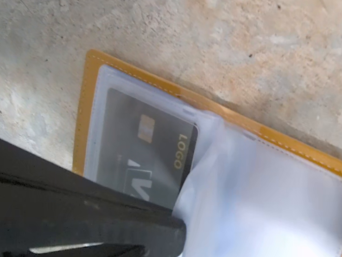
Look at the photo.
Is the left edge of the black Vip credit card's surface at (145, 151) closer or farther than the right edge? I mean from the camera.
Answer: farther
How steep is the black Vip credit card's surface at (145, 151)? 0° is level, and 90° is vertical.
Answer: 2 degrees
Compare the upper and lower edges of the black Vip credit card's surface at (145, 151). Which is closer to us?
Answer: upper
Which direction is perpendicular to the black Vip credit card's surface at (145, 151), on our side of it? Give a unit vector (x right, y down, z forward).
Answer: (-0.65, 0.13, -0.75)
